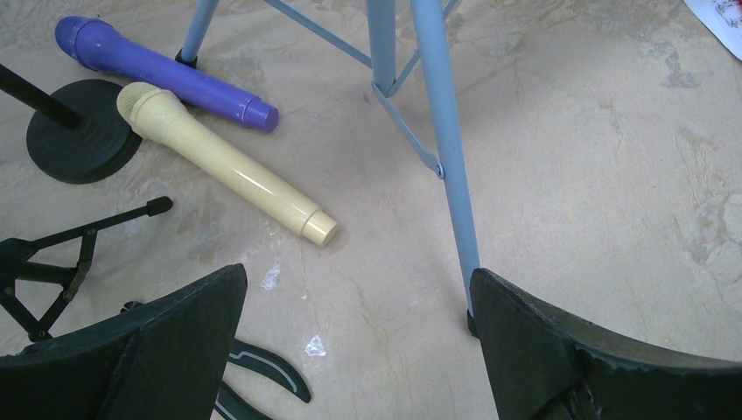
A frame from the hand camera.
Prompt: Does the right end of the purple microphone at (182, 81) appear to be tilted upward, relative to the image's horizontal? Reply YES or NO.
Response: NO

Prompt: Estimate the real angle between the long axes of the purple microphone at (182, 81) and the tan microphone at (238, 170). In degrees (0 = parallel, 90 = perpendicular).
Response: 10°

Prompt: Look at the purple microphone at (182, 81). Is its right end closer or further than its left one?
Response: closer

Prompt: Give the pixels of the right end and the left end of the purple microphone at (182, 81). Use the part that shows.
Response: (277, 122) and (56, 26)

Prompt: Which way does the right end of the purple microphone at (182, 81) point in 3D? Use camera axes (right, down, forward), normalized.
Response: x=0.91, y=0.41, z=-0.11

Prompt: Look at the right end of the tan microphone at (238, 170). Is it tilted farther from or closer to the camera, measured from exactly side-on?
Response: closer to the camera

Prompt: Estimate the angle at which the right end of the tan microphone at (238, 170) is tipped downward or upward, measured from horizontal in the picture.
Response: 35° downward

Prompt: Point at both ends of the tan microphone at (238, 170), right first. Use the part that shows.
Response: (332, 237) and (122, 89)

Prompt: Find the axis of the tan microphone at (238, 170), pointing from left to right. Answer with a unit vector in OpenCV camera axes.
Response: x=0.82, y=0.55, z=-0.16

